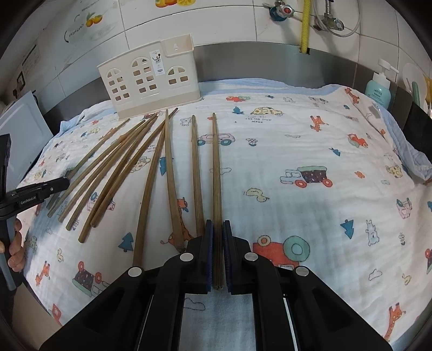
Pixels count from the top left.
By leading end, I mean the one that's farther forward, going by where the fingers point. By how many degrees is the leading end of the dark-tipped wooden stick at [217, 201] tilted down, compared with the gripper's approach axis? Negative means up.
-36
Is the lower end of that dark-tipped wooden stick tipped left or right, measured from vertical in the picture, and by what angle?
right by 1°
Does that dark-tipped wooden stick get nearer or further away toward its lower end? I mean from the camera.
nearer
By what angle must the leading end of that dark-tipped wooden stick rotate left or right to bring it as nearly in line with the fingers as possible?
turn it right by 1°
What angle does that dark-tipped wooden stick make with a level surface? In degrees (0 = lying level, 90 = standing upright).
0°
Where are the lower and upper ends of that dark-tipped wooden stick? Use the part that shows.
[218, 289] and [215, 112]
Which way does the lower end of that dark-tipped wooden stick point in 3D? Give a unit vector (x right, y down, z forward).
x=0.02, y=0.74, z=-0.67
